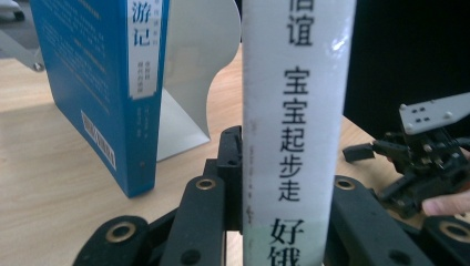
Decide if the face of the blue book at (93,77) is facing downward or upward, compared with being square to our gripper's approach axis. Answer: Down.
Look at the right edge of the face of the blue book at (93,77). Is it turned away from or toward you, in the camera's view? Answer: Toward.
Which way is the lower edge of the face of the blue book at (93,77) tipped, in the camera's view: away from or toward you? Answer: Away.
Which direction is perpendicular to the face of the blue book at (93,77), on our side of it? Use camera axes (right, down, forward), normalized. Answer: x=-0.66, y=0.35, z=-0.67
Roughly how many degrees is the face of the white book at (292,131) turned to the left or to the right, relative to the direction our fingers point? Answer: Left by 4°.
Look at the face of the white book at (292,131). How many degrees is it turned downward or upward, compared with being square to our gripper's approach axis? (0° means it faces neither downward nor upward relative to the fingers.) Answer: Down by 2°.
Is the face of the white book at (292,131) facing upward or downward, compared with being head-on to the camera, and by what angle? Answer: Down by 19°.
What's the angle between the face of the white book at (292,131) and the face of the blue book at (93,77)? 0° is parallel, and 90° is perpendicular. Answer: 38°.
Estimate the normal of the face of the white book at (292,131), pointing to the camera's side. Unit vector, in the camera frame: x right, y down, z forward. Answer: x=-0.07, y=0.33, z=-0.94
